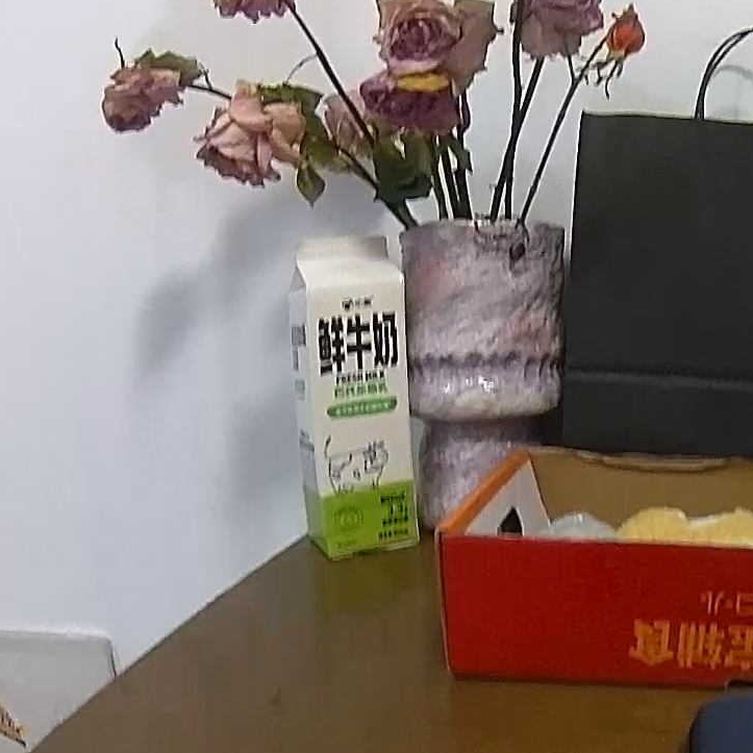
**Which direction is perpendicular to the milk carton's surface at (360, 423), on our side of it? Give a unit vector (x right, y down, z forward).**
[0.28, 0.03, -0.96]

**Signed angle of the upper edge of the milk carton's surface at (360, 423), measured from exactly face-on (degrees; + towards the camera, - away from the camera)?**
5

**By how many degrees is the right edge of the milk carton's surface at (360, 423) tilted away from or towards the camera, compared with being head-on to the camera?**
15° away from the camera

